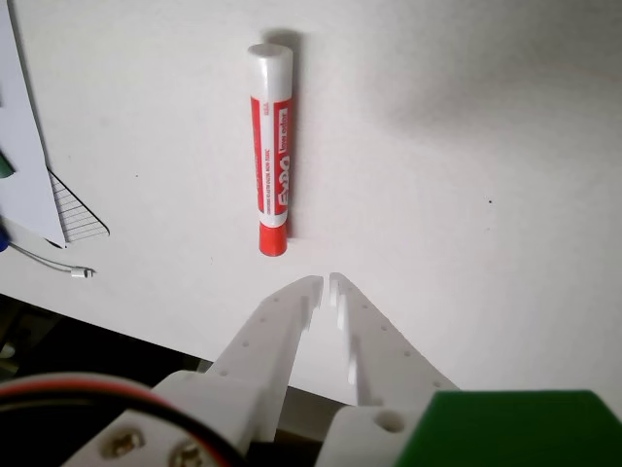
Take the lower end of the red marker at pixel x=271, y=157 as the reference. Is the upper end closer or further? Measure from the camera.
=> closer
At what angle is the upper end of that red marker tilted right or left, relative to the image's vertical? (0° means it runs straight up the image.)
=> 1° left
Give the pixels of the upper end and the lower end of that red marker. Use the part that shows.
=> x=270, y=43 and x=273, y=256
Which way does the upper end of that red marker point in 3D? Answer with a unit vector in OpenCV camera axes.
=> (0.07, -0.70, -0.71)
